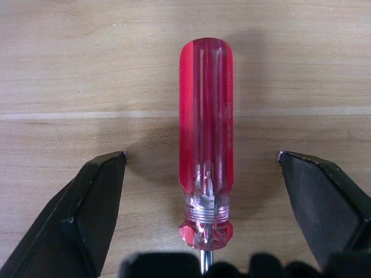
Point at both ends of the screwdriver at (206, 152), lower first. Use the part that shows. (207, 273) and (204, 38)
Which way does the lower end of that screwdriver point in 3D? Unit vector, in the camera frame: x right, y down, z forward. (0.01, 1.00, -0.03)
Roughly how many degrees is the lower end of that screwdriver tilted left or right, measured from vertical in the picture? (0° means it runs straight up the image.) 1° right
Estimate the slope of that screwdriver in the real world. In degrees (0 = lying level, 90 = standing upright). 2°
